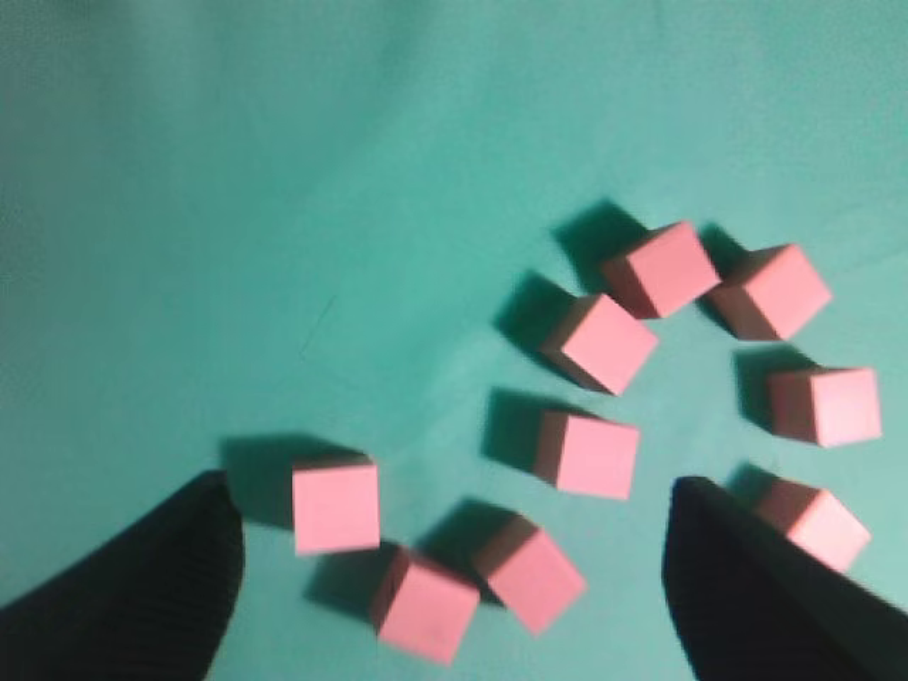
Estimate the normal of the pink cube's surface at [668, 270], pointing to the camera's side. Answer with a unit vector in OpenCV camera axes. (0.19, -0.04, -0.98)
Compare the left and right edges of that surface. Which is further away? The right edge
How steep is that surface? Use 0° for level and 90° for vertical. 3°
